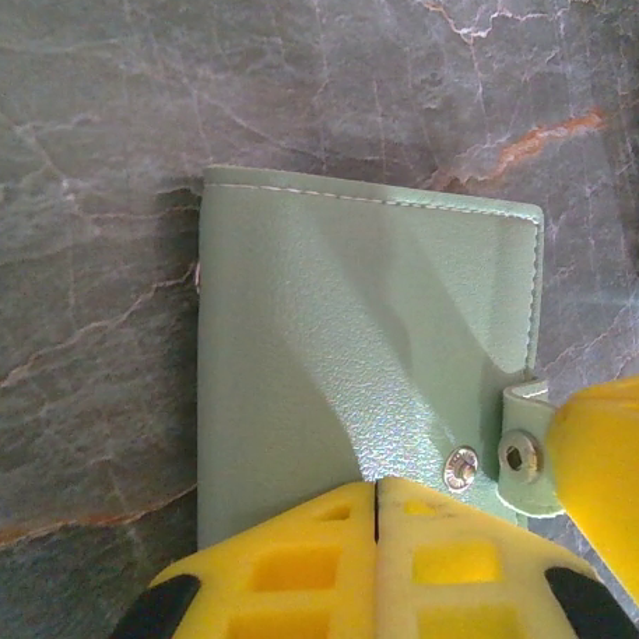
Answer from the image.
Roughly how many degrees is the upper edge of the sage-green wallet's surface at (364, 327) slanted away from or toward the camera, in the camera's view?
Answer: 9 degrees toward
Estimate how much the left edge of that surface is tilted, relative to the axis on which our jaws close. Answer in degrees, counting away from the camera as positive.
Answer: -38
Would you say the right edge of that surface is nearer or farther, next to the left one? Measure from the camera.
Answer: Farther
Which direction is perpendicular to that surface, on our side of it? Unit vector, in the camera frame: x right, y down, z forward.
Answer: (0.50, 0.12, -0.86)
